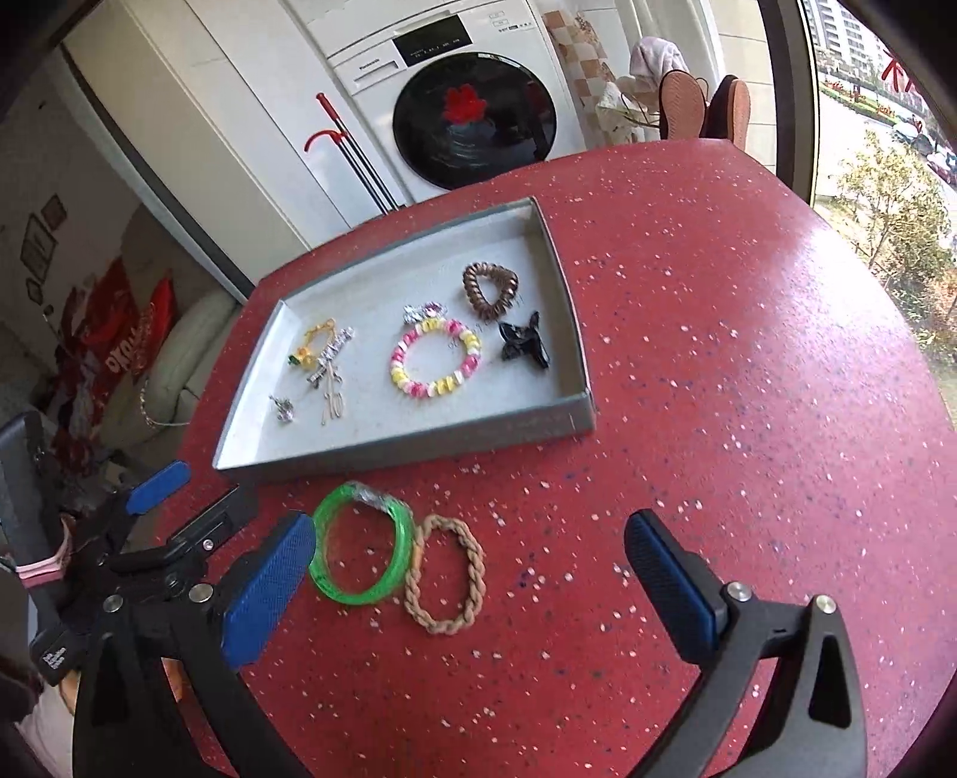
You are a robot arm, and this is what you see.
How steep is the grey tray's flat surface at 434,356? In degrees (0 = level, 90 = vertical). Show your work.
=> Normal (right, down, forward): x=-0.35, y=-0.54, z=-0.76
Up: x=-0.35, y=-0.54, z=-0.76
Result: 0°
